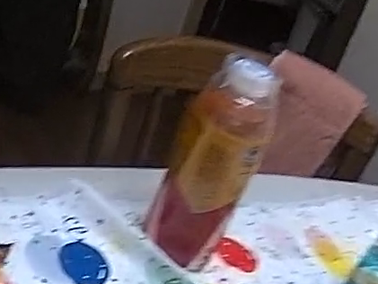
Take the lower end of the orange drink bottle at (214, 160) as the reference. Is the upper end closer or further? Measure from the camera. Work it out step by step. Ends: upper (255, 59); lower (170, 260)
Axis, lower to upper (right, down, forward): x=0.36, y=-0.87, z=-0.35
Result: closer
